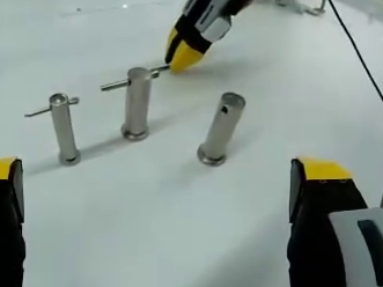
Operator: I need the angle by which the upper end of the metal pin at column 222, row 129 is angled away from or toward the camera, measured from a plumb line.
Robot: toward by 1 degree
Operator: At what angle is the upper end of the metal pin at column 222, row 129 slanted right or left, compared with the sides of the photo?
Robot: right by 22 degrees
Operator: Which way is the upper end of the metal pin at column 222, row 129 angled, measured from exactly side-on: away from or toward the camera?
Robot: toward
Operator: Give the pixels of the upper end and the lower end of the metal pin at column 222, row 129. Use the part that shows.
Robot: column 236, row 93 and column 206, row 164
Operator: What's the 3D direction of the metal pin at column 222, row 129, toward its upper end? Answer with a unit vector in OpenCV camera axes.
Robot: x=0.21, y=-0.65, z=-0.73
